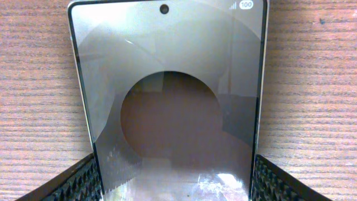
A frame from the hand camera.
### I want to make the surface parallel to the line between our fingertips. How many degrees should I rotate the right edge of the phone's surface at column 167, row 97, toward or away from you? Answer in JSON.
{"turn": "none", "degrees": 0}

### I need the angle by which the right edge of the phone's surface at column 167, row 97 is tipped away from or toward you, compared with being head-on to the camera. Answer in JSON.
{"direction": "toward", "degrees": 5}

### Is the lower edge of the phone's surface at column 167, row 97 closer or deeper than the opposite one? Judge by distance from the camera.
deeper

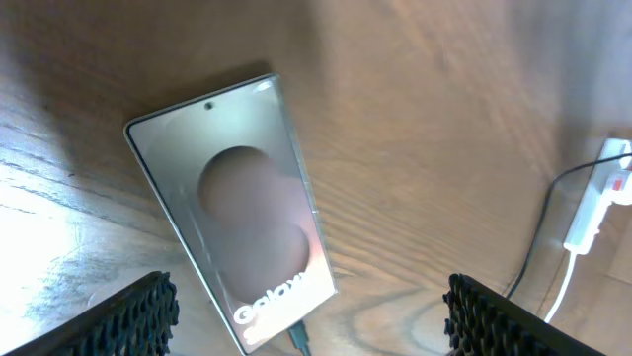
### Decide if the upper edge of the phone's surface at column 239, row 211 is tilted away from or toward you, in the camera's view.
toward

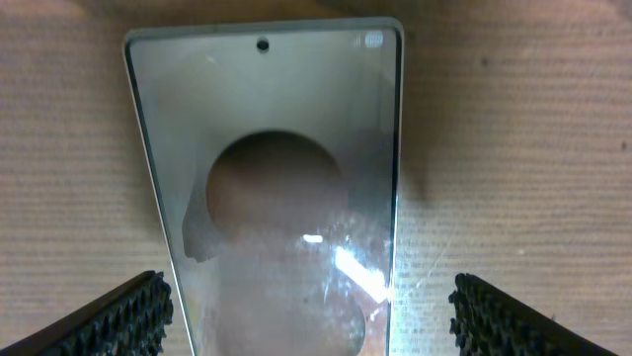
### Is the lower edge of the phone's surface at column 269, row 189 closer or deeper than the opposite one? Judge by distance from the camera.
deeper

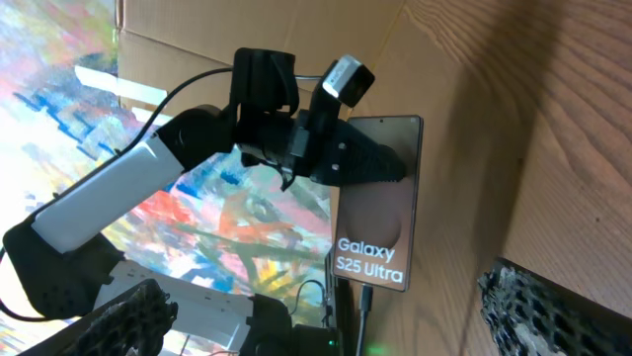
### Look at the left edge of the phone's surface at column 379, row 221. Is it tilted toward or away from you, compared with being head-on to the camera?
away

